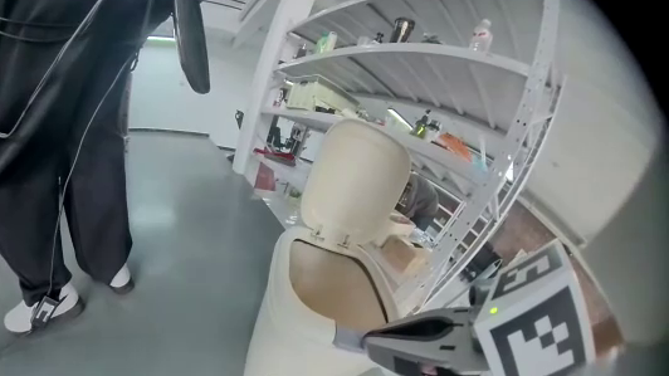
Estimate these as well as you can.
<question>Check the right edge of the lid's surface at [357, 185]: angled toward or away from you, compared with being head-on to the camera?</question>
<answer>away</answer>
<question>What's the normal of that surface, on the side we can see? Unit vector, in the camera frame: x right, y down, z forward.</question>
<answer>x=0.21, y=0.16, z=-0.96</answer>
